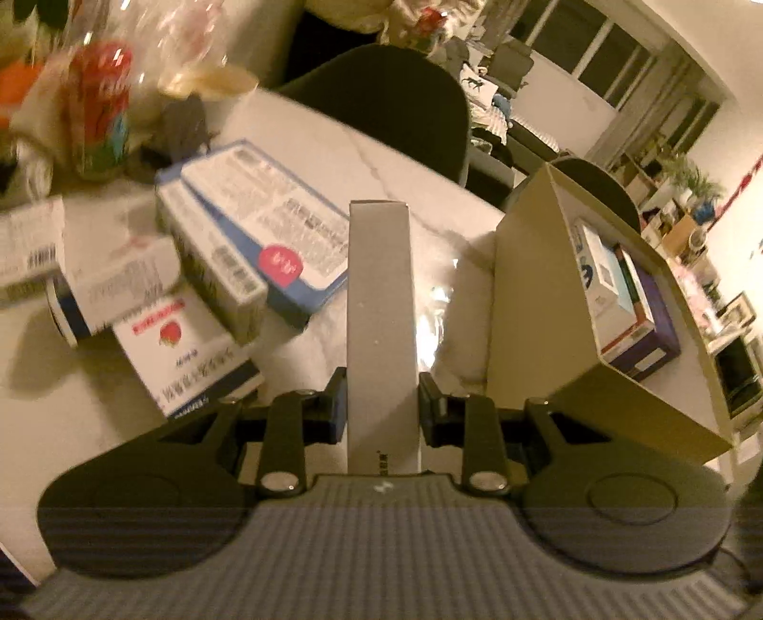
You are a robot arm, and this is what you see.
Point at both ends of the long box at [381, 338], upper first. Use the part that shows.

[379, 200] and [384, 475]

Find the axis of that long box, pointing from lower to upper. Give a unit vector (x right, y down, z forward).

(-0.02, -0.97, 0.25)

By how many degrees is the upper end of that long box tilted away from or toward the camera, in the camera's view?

away from the camera by 11°

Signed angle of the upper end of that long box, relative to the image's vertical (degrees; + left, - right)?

1

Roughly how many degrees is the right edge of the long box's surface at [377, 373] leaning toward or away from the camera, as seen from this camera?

toward the camera by 1°

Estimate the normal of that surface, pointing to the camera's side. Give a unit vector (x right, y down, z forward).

(0.00, -0.26, -0.97)

